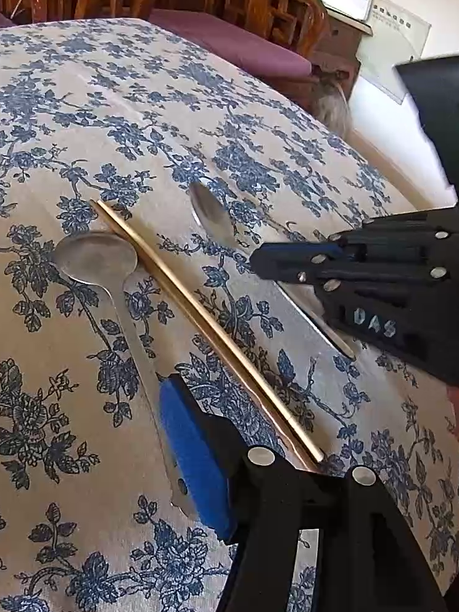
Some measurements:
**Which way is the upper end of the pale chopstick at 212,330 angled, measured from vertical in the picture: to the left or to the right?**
left

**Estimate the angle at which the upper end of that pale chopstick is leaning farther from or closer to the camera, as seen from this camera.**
15 degrees farther

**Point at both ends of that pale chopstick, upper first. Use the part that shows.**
93,197 and 318,470

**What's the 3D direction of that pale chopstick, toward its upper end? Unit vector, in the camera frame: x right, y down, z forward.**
x=-0.66, y=-0.72, z=0.22

